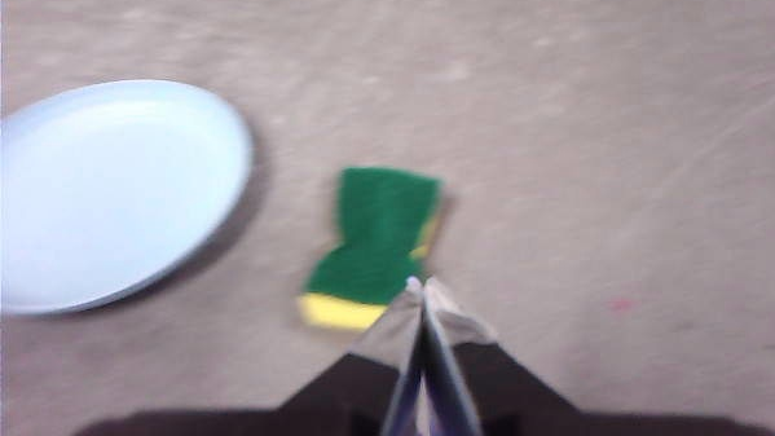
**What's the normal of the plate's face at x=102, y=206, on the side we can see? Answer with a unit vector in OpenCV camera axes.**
(-0.04, -0.61, -0.79)

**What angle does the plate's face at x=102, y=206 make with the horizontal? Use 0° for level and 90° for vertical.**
1 deg.

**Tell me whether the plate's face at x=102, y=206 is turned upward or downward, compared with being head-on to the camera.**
Upward.

